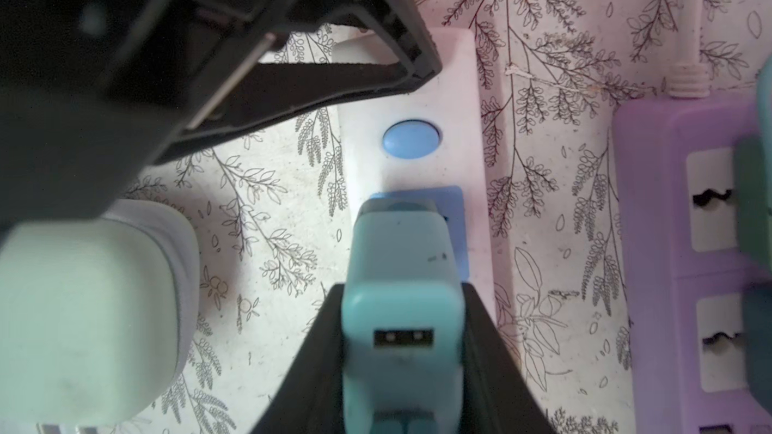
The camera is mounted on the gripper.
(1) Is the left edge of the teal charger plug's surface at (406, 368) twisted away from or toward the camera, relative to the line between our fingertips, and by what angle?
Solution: toward by 1 degree
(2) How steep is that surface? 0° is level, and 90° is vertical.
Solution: 3 degrees
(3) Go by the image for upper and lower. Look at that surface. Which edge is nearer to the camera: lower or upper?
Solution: upper
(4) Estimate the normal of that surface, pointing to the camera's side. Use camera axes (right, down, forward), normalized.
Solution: (-0.02, 0.34, -0.94)
